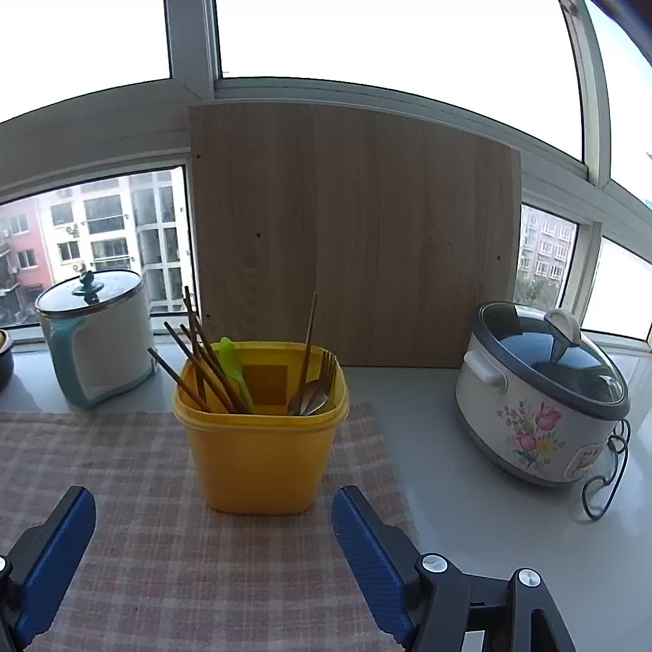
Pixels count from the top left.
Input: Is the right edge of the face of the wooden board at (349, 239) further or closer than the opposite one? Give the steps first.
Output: Normal (right, down, forward): [0.18, 0.31, -0.93]
Result: further
